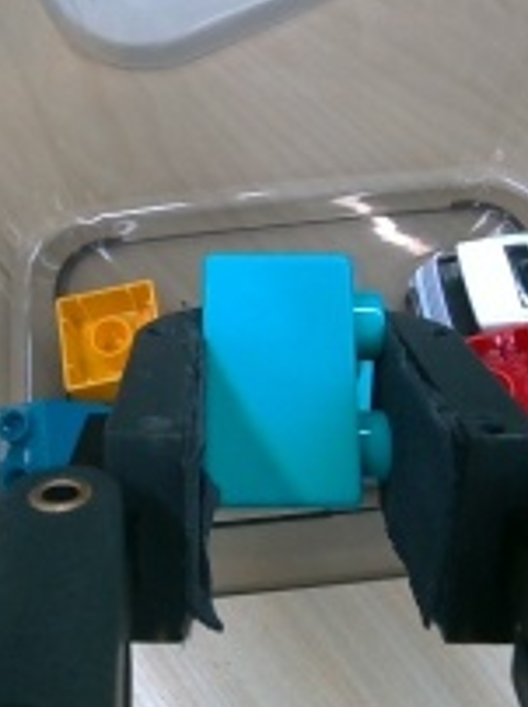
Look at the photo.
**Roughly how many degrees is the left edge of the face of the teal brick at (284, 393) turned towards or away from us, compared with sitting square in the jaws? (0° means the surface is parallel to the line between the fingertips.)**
4° away

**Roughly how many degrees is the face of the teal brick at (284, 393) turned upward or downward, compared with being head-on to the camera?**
13° up

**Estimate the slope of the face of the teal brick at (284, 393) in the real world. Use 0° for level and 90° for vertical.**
5°

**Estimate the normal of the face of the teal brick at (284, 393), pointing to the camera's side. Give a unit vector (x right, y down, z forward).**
x=-0.01, y=-0.28, z=-0.96

